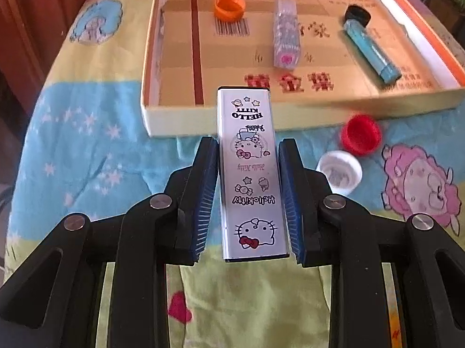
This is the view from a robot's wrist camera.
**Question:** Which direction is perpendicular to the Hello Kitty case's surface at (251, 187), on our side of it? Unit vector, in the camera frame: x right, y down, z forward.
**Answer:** (0.07, -0.24, -0.97)

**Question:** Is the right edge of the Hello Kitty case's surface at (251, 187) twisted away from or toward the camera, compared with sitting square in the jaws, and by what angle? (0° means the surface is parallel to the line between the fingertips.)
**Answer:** away by 7 degrees

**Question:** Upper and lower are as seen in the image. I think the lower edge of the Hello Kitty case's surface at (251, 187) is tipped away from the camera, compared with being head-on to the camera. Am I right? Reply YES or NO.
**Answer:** NO

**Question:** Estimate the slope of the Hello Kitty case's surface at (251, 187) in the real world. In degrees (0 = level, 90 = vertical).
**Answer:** 10 degrees

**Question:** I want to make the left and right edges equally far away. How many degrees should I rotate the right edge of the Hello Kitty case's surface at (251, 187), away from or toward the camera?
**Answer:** turn it toward the camera by 8 degrees

